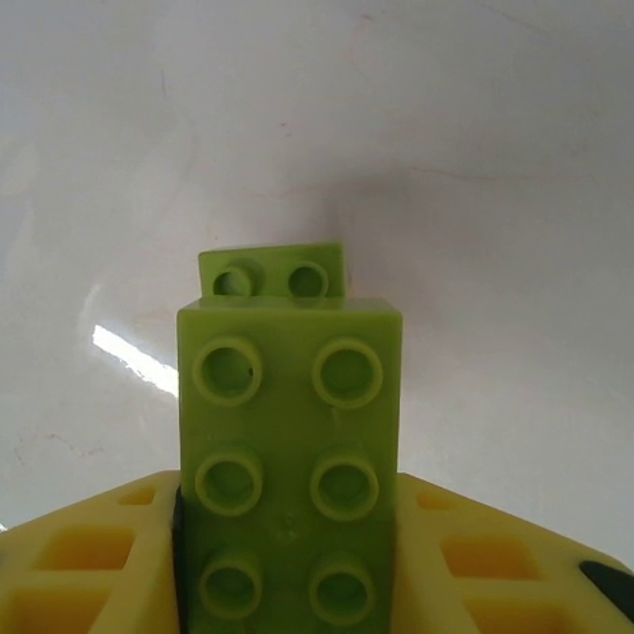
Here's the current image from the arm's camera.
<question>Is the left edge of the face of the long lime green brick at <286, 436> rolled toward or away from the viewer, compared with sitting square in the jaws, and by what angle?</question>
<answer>3 degrees away from the viewer</answer>
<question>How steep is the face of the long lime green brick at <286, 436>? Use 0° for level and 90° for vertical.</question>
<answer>7 degrees</answer>
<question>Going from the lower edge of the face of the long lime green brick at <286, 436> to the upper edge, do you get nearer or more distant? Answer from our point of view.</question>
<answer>nearer</answer>
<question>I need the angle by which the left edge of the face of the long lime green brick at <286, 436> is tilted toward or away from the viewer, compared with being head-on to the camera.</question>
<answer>3 degrees away from the viewer</answer>
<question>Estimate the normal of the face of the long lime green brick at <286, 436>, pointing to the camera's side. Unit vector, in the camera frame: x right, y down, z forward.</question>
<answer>(0.01, 0.13, -0.99)</answer>
